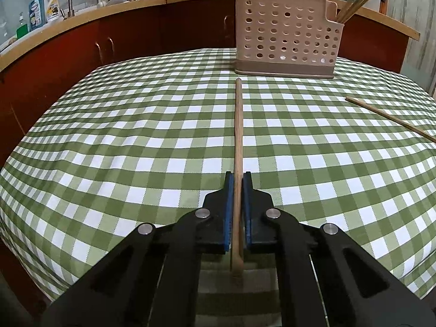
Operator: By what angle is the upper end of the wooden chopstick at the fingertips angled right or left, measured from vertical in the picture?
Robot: 1° right
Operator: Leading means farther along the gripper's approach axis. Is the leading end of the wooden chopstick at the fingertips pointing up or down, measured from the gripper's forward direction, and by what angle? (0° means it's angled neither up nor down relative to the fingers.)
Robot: 24° up
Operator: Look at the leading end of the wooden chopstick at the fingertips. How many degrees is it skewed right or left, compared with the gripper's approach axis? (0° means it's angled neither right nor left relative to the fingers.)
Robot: 1° right
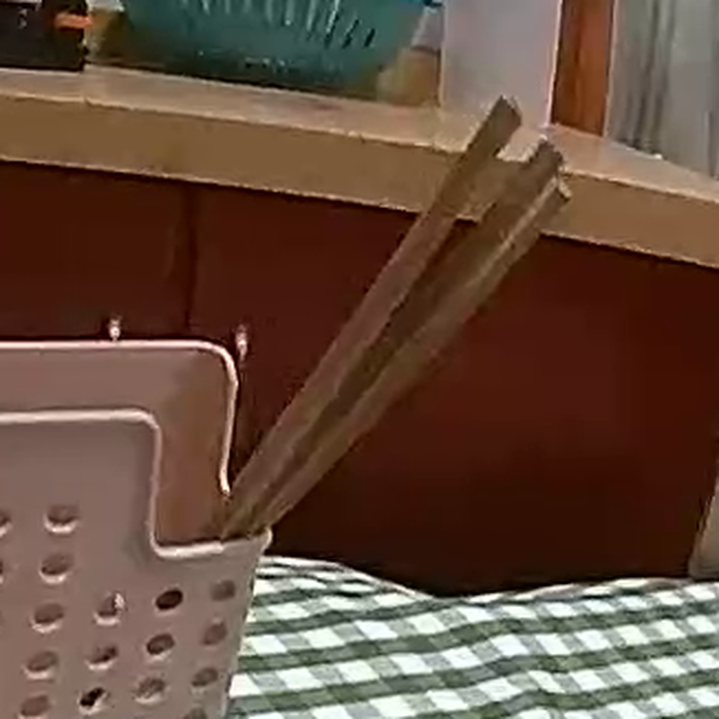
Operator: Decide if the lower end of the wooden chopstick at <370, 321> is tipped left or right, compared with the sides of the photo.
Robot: left
